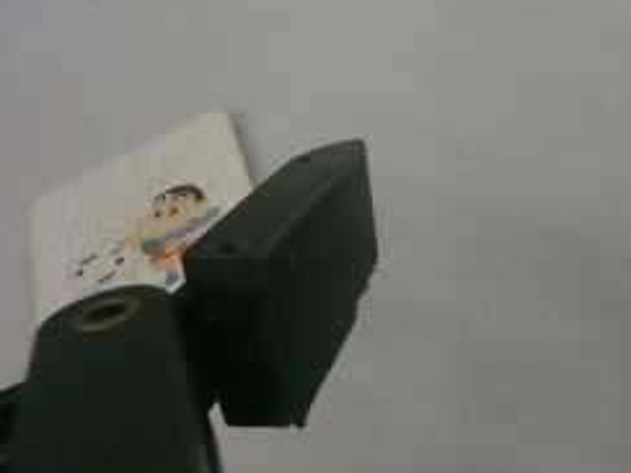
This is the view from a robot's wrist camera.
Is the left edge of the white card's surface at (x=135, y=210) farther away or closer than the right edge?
Farther away.
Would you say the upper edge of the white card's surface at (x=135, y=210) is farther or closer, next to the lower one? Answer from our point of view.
Farther.
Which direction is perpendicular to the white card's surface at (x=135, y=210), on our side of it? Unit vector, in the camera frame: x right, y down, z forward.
(-0.47, -0.39, -0.79)
